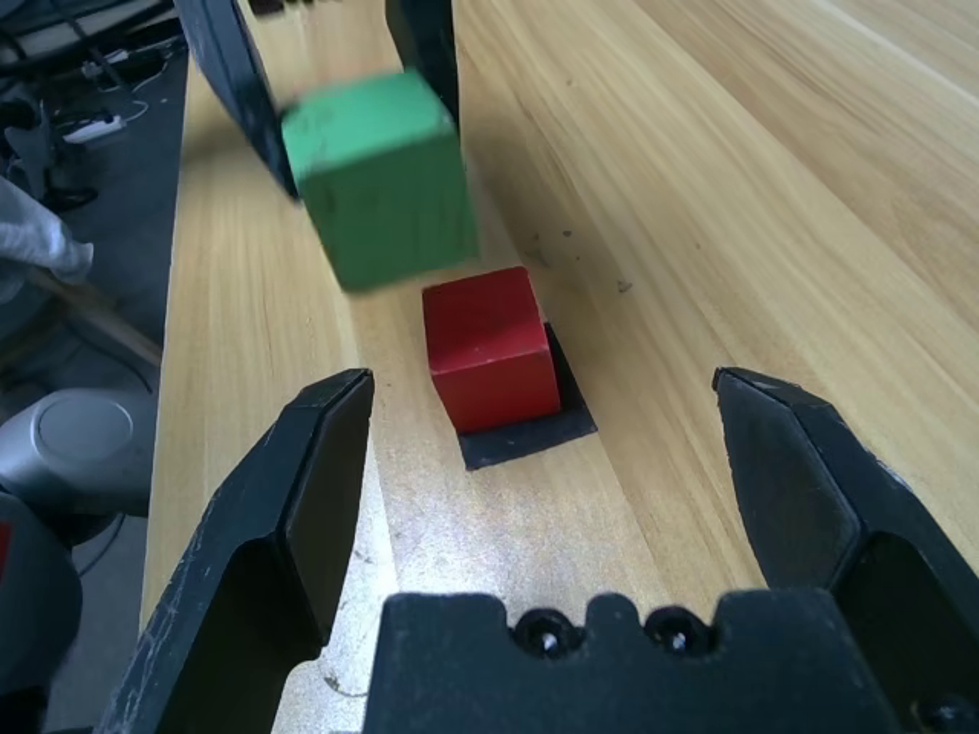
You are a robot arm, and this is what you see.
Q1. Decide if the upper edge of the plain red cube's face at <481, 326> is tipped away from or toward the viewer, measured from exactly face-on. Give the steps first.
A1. Normal (right, down, forward): (-0.15, -0.54, -0.83)
Result: Away.

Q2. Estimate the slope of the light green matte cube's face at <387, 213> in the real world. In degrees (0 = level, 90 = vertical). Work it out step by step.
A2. Normal (right, down, forward): (0.26, 0.69, -0.68)
Up: (-0.17, -0.58, -0.79)
Result: 85 deg.

